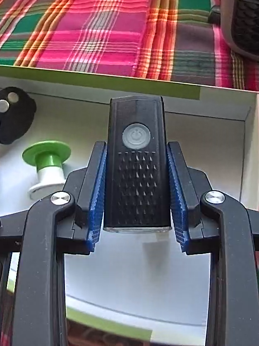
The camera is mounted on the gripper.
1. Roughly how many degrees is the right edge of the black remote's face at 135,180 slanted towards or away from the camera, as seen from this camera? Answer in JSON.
{"direction": "towards", "degrees": 5}
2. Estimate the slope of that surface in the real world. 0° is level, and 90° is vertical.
3°.
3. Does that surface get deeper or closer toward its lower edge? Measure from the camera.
Closer.
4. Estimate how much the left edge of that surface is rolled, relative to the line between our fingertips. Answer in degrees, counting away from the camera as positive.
5
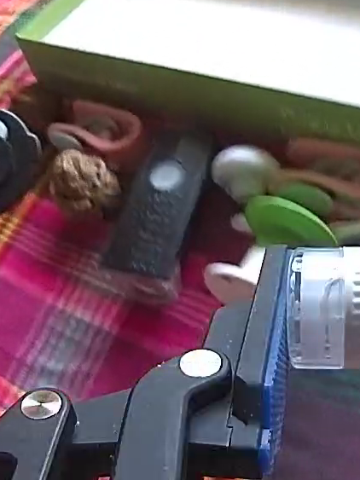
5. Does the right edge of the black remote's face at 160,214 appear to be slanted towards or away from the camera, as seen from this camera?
Towards.
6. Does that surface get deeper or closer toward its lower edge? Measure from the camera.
Closer.
